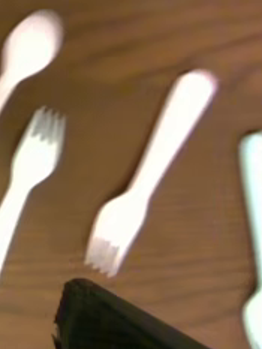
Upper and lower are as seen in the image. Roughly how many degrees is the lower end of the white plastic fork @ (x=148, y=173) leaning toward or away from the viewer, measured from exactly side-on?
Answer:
Toward by 22 deg
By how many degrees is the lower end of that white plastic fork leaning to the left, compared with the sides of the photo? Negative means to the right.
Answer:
30
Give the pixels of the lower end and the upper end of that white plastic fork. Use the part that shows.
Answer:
(x=94, y=267) and (x=207, y=71)
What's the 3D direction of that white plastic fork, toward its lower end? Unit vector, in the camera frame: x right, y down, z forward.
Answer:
(-0.43, 0.83, -0.35)
